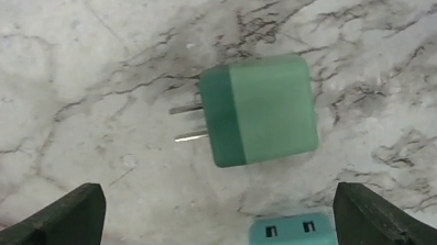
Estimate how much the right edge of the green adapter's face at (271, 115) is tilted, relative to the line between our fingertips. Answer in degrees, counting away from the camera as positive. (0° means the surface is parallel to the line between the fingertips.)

3

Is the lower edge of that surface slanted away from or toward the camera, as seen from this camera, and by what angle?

12° away

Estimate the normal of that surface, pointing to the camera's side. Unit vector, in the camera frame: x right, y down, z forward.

x=0.01, y=0.22, z=-0.97

